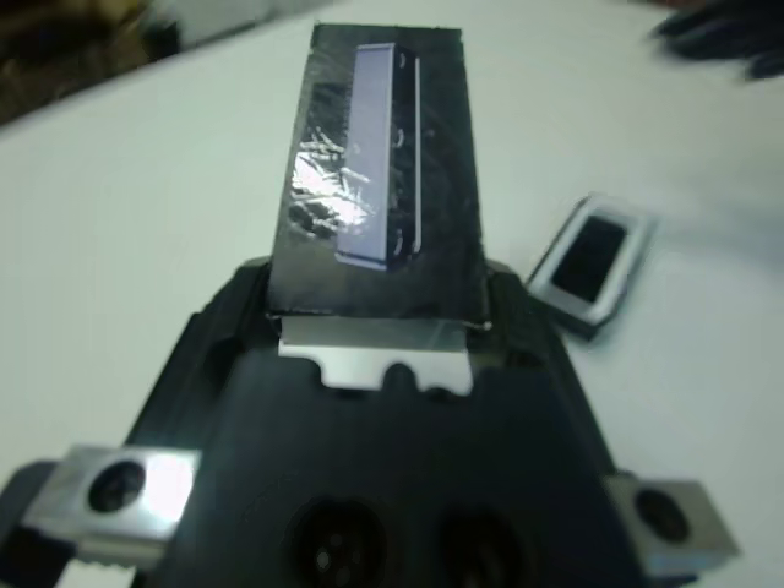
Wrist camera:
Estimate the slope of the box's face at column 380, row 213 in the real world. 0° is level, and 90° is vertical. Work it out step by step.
Normal (right, down, forward): x=0.04, y=-0.38, z=-0.92
Up: x=0.02, y=-0.61, z=-0.79
Result: 15 degrees
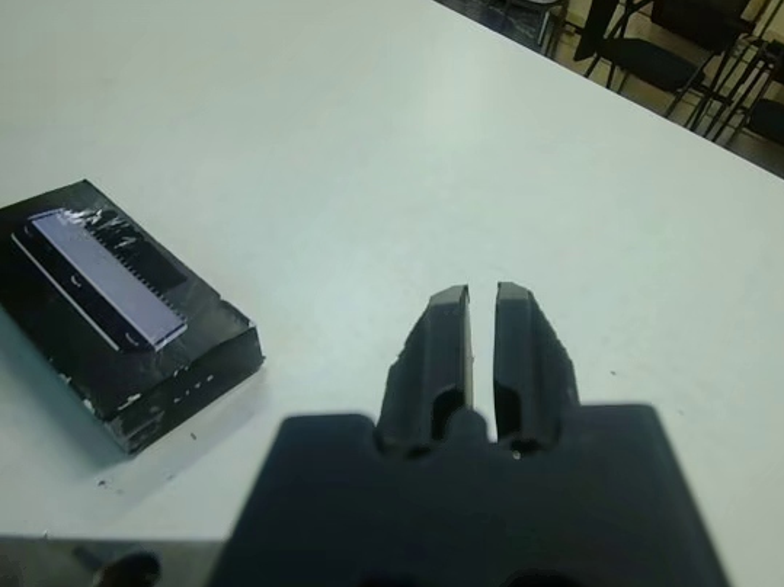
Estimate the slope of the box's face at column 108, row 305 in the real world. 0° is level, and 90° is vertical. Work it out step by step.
Normal (right, down, forward): x=0.10, y=-0.67, z=-0.73
Up: x=0.09, y=-0.69, z=-0.72
Result: 1 degree
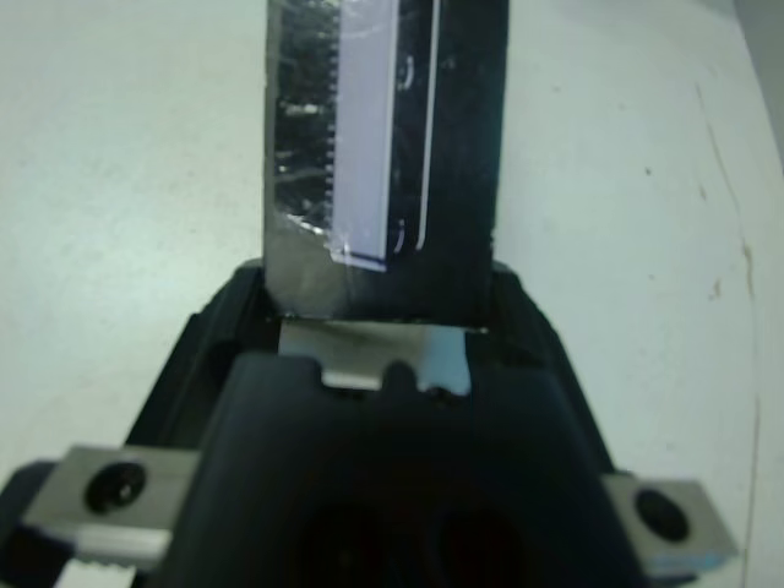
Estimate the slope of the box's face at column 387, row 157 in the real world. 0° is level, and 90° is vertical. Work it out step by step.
Normal (right, down, forward): x=0.03, y=0.08, z=-1.00
Up: x=0.25, y=-0.28, z=-0.93
Result: 25 degrees
